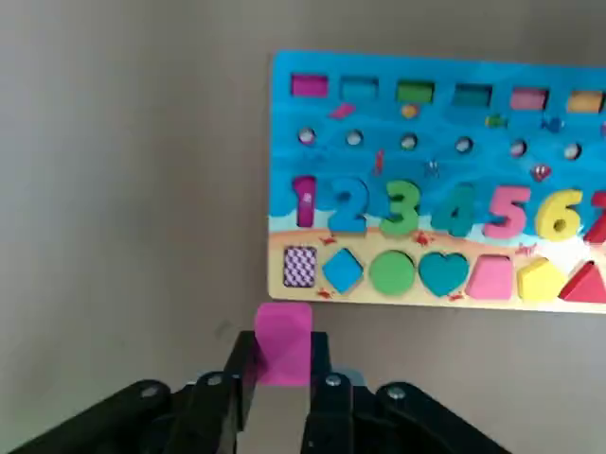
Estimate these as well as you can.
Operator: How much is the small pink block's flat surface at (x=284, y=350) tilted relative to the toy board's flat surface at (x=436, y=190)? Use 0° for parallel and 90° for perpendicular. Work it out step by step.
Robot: Normal (right, down, forward): (-0.01, 0.14, -0.99)
Other normal: (-0.02, 0.26, -0.97)
Result: 7 deg.
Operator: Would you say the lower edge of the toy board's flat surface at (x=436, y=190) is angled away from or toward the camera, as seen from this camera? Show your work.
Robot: Normal (right, down, forward): (-0.02, 0.26, -0.97)
Result: Away from the camera.
